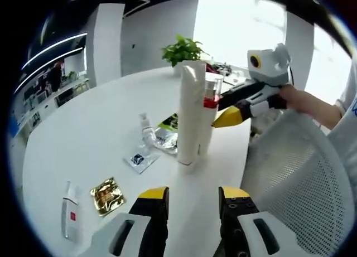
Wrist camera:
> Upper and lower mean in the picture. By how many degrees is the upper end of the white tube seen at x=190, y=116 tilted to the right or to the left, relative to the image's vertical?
to the right by 5°
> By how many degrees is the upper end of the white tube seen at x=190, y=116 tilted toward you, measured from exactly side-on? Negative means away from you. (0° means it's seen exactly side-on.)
38
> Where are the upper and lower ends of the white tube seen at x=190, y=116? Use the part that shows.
x=195, y=60 and x=185, y=173
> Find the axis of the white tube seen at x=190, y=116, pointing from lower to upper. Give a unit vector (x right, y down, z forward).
[0.01, -0.81, -0.58]
